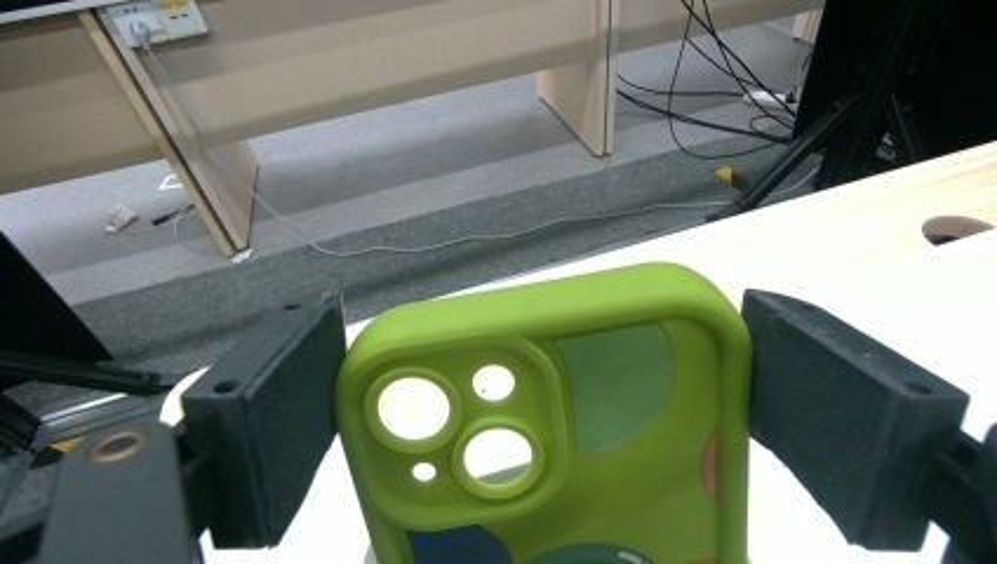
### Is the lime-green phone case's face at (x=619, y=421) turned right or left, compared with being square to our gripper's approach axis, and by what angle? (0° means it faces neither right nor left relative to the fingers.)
1° right.

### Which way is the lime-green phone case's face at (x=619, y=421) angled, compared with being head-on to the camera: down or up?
Down.

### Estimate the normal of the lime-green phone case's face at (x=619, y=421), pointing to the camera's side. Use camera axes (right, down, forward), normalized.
x=0.02, y=0.26, z=-0.97

